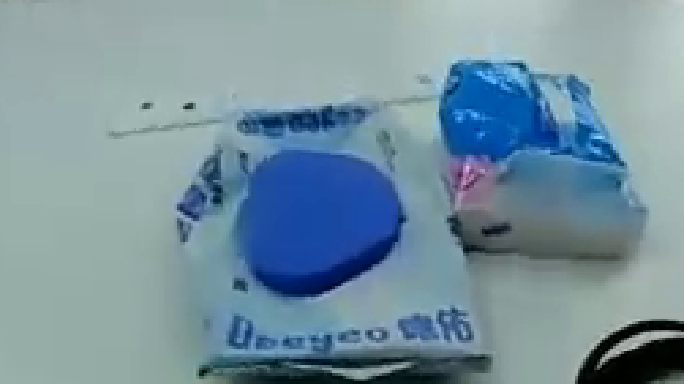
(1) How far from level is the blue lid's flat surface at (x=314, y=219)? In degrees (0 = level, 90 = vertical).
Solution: 5°
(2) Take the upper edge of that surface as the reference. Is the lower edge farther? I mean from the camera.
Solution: No
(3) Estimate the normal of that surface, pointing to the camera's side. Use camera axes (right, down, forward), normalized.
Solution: x=-0.04, y=-0.84, z=-0.53
